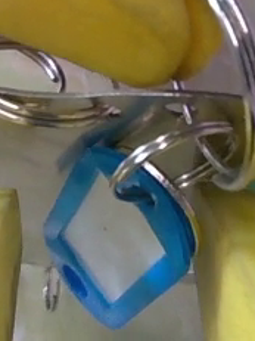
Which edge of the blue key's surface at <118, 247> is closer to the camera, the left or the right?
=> right
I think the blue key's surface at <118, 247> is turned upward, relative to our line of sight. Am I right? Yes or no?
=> no
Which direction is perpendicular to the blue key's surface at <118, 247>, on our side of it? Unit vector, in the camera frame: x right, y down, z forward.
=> (-0.57, 0.42, -0.71)
